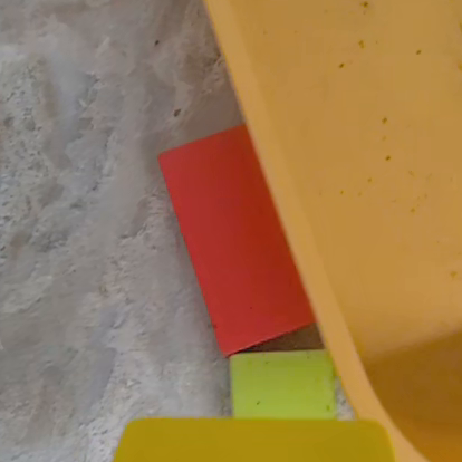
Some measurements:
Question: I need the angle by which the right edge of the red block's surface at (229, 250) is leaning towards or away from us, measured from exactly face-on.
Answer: 3 degrees away.

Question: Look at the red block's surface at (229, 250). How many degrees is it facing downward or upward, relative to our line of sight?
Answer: 10 degrees up.

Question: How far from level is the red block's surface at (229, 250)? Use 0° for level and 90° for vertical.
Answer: 2 degrees.

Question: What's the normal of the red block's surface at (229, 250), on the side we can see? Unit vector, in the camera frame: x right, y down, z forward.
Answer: (0.05, -0.19, -0.98)

